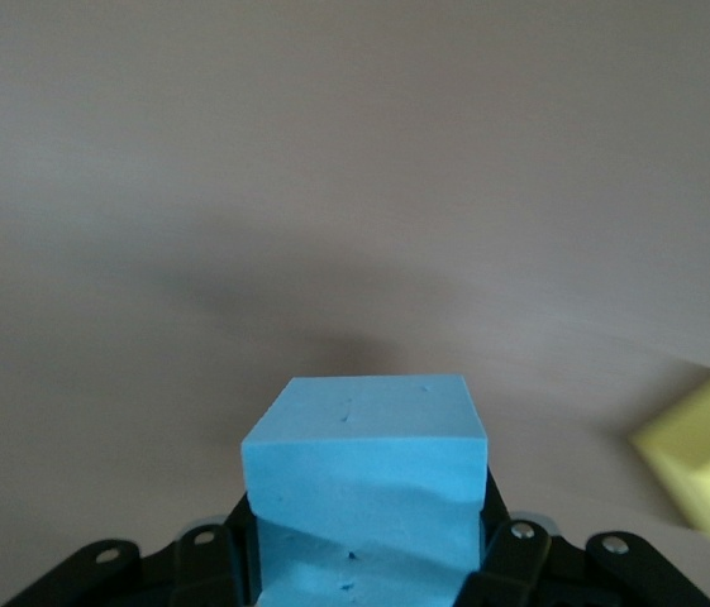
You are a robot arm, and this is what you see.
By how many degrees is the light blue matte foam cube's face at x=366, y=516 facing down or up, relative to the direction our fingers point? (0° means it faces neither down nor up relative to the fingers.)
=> 1° down
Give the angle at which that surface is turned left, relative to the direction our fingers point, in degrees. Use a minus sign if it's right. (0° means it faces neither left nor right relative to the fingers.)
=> -1
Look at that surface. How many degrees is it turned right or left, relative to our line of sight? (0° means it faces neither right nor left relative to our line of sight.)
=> 4° left
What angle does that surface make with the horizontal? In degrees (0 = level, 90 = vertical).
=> 8°
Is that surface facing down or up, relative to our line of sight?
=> down
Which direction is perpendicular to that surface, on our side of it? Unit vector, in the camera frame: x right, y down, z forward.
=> [-0.09, 0.12, -0.99]
